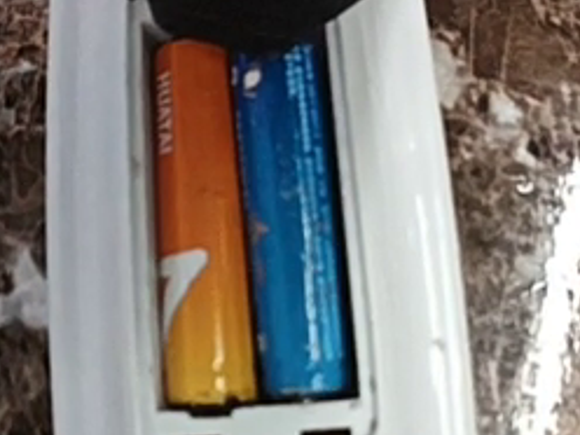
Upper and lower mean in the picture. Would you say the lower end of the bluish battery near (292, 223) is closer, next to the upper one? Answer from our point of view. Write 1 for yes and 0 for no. 1
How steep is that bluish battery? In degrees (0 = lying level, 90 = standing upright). 1 degree
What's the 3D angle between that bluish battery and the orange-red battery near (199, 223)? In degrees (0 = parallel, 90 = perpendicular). 1 degree
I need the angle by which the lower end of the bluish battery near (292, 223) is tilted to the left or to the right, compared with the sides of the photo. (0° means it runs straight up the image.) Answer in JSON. {"direction": "right", "degrees": 6}
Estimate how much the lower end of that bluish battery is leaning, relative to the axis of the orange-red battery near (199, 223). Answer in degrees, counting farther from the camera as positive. 1
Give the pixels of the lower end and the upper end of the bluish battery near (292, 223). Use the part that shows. (310, 399) and (272, 48)
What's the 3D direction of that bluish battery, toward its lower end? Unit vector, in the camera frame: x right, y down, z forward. [0.10, 0.97, -0.23]
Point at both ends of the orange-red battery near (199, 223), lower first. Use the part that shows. (216, 406) and (185, 40)
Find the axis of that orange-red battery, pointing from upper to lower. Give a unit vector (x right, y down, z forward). [0.11, 0.96, -0.24]
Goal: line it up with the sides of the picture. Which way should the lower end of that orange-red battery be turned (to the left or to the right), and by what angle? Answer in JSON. {"turn": "left", "degrees": 5}
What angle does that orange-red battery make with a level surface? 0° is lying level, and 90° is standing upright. 1 degree
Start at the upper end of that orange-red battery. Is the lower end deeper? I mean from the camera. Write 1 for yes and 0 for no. 0
